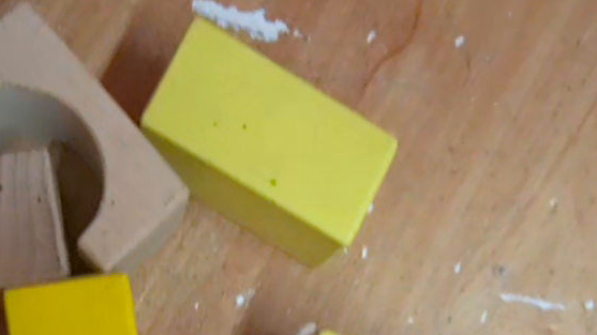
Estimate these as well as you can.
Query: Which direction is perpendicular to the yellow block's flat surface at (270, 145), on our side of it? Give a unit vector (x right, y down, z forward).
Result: [0.23, -0.31, -0.92]
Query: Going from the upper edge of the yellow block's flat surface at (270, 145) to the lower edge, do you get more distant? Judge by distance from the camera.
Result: no
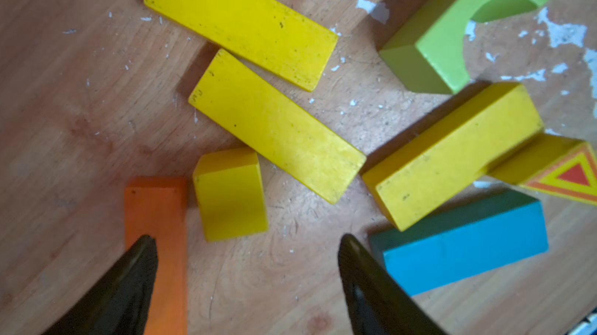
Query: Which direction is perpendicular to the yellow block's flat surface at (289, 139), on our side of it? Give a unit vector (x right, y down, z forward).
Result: [0.22, 0.31, -0.93]
